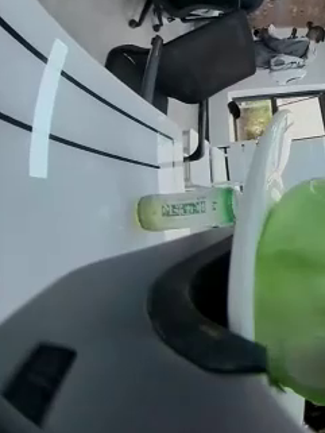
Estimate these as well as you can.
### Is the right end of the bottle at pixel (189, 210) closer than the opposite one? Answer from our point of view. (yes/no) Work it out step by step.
Ends: right (238, 205); left (137, 213)
Axis, left to right (right, down, forward): x=0.87, y=-0.06, z=-0.49
Result: Yes.

